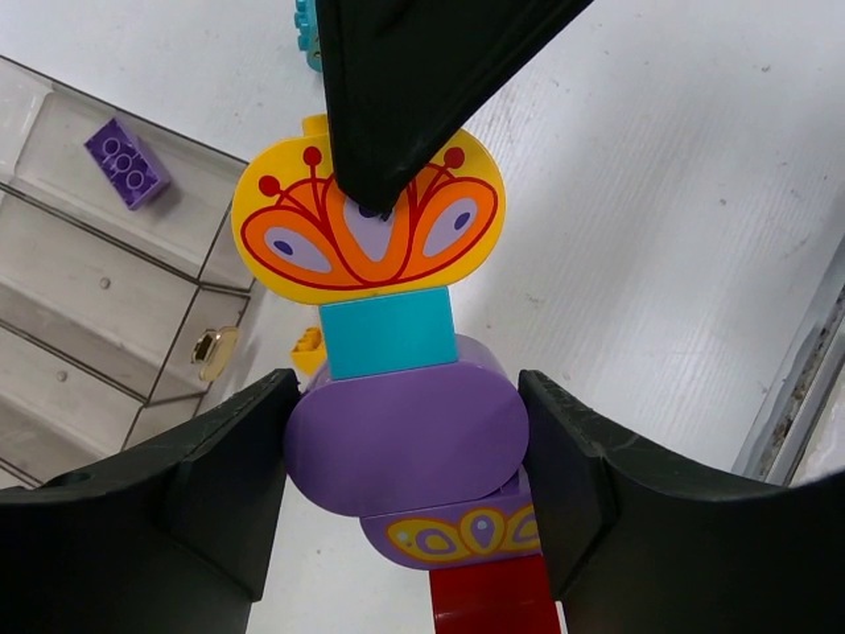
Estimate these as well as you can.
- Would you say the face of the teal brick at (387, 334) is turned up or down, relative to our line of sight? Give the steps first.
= Normal (right, down, forward): x=-0.01, y=0.20, z=-0.98
Result: down
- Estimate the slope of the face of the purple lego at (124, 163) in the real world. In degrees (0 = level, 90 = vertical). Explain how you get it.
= Normal (right, down, forward): x=-0.10, y=-0.08, z=-0.99
Up: x=-0.14, y=-0.06, z=-0.99
Result: 3 deg
